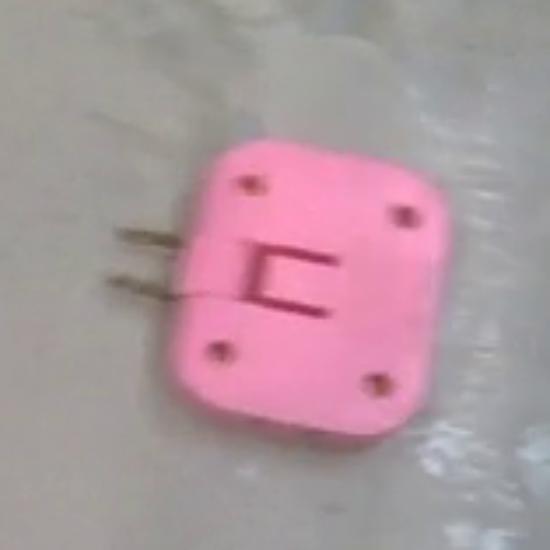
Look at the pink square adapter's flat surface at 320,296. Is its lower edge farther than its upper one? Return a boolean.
False
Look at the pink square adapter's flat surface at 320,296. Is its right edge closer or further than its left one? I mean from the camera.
Further
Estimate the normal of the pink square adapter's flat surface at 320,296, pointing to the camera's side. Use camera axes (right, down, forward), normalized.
x=0.18, y=-0.30, z=-0.94
